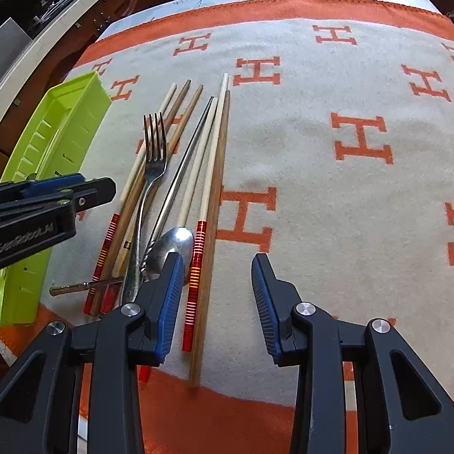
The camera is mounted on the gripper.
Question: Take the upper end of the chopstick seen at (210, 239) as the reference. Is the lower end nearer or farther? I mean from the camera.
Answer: nearer

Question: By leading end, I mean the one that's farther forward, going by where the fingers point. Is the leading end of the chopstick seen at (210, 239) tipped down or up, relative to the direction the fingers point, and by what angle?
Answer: up by 53 deg

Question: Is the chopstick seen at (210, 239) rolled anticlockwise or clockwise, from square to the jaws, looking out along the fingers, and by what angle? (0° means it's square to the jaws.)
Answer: clockwise by 8 deg

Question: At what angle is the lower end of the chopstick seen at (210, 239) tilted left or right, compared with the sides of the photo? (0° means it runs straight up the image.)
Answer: left by 7 deg

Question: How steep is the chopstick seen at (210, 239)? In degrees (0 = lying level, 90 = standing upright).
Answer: 1 deg

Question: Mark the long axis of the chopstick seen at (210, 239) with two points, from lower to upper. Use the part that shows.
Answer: (193, 387) and (228, 90)

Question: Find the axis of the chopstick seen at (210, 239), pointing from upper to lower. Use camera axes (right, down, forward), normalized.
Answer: (-0.09, 0.96, -0.28)

